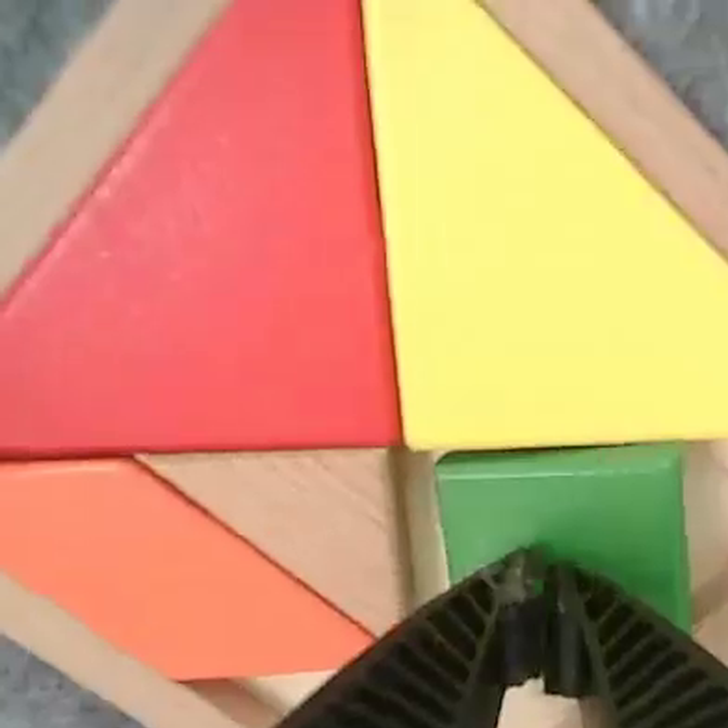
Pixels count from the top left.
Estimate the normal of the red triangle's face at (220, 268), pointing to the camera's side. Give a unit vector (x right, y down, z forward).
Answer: (-0.19, 0.23, -0.96)
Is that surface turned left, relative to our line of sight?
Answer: Yes
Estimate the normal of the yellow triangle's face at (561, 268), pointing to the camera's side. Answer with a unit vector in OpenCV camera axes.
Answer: (-0.17, 0.22, -0.96)
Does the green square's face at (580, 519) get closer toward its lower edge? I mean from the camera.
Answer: No
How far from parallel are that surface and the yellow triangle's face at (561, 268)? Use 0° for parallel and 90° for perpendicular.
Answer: 5 degrees
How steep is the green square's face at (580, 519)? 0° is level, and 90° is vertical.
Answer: 7 degrees
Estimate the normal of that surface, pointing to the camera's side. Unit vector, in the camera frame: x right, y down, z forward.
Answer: (-0.25, 0.24, -0.94)
